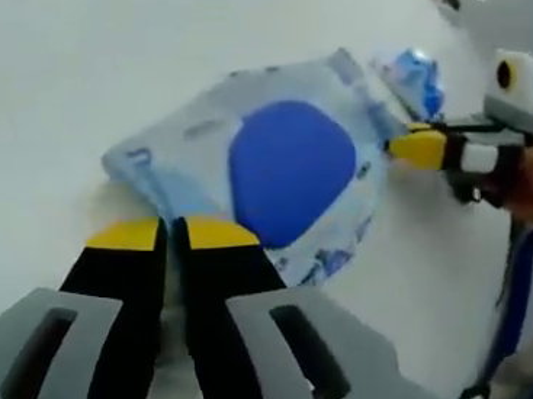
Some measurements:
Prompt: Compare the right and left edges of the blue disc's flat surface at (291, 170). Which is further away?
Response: The right edge.

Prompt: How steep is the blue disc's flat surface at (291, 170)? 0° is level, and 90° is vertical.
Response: 4°.

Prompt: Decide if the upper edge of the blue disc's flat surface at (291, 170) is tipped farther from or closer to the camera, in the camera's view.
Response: Farther from the camera.

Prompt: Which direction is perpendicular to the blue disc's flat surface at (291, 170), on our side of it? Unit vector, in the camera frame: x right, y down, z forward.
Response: (0.58, -0.23, -0.78)

